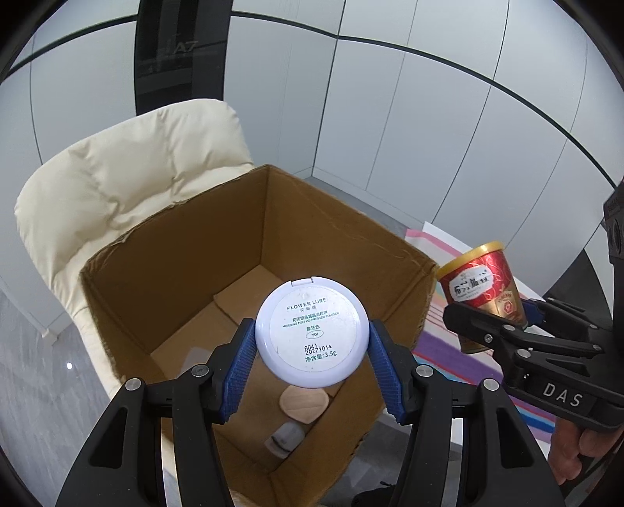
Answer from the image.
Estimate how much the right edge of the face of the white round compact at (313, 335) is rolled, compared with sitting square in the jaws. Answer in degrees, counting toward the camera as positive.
0

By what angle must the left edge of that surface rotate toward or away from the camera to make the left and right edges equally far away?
turn it 1 deg away from the camera

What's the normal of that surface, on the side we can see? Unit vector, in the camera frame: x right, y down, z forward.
[0.02, -0.46, -0.89]

